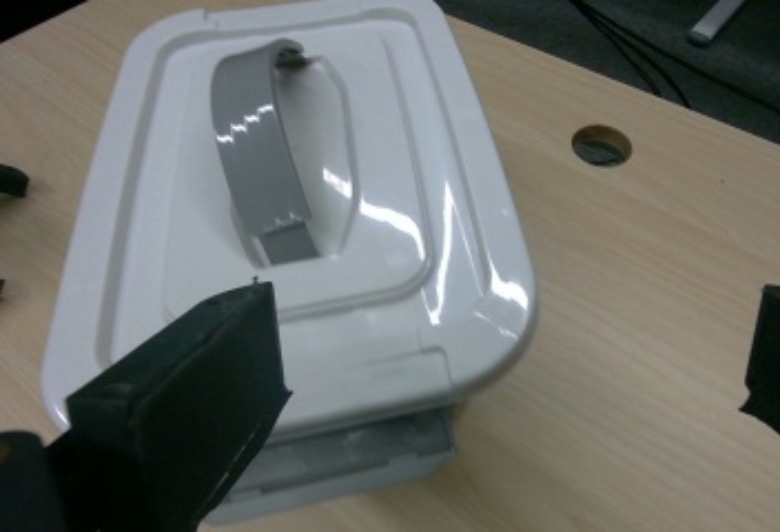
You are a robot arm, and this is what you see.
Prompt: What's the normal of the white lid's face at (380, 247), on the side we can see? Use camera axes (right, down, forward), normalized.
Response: x=-0.20, y=-0.51, z=-0.84

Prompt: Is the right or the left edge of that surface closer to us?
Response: The right edge.

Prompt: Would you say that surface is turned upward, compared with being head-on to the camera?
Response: Yes.

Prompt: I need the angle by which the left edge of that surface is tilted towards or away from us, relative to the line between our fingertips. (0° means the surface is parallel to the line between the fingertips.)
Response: 4° away from us.

